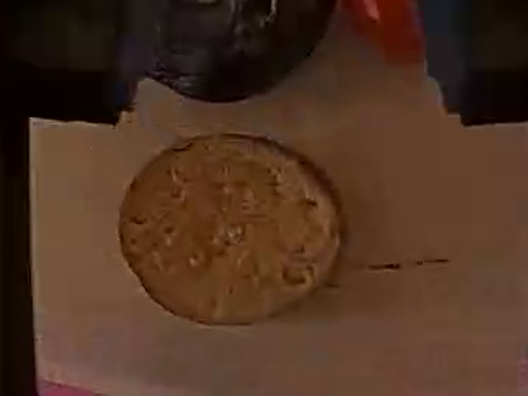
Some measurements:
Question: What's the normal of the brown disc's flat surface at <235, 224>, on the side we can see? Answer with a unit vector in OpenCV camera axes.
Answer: x=-0.12, y=0.03, z=-0.99

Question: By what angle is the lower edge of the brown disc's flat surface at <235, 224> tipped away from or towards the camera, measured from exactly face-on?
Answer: Away by 4°

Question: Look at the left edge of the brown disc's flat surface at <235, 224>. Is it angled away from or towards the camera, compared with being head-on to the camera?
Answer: Away

